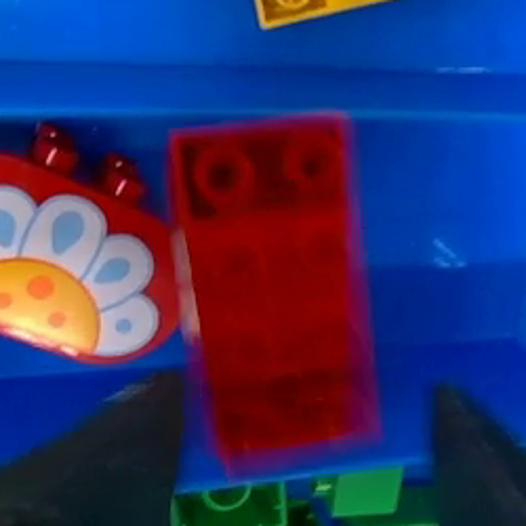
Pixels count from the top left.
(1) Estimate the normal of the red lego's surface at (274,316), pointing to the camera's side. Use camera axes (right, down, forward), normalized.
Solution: [0.16, 0.12, -0.98]
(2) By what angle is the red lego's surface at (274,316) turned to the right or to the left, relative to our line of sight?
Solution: right by 10 deg
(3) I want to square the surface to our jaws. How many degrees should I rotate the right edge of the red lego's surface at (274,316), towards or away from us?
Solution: turn it towards us by 14 deg
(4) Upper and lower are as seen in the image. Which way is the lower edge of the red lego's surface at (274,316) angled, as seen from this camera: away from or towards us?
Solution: away
